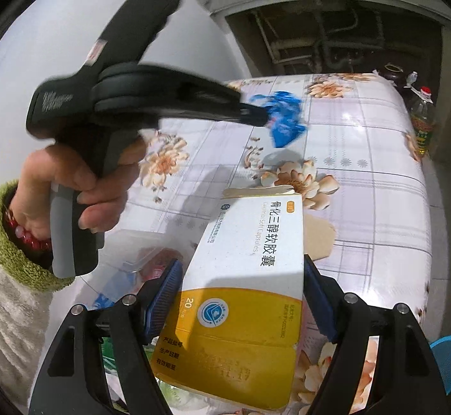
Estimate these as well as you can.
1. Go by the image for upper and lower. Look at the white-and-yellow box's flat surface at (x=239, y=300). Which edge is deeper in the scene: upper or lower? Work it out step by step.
Normal (right, down, forward): [-0.26, -0.76, -0.59]
Result: the upper edge
